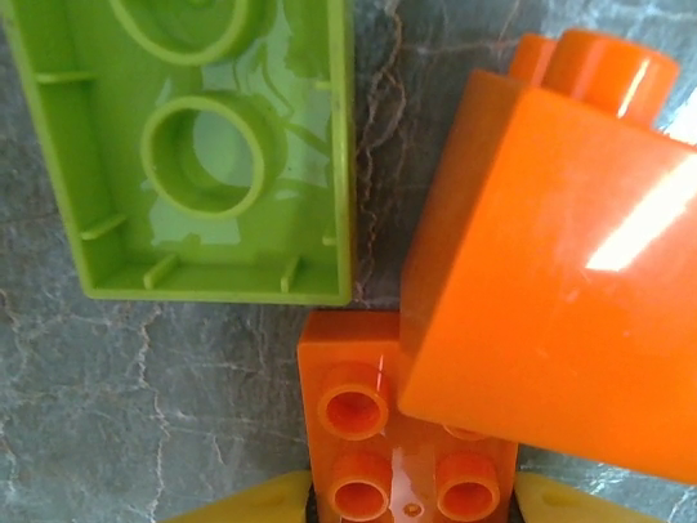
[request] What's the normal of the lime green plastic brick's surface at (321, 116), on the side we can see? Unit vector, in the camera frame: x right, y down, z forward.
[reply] [-0.17, 0.30, -0.94]
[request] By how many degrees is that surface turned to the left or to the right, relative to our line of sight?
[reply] 13 degrees left
